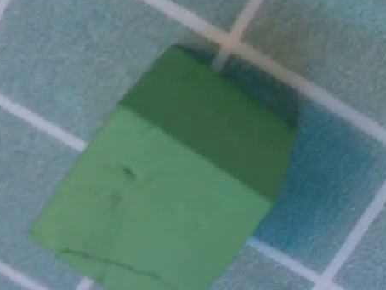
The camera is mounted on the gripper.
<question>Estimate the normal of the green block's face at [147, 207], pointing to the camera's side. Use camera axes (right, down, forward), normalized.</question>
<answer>[-0.27, 0.38, -0.89]</answer>
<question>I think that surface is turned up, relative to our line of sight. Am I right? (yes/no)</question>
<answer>no</answer>
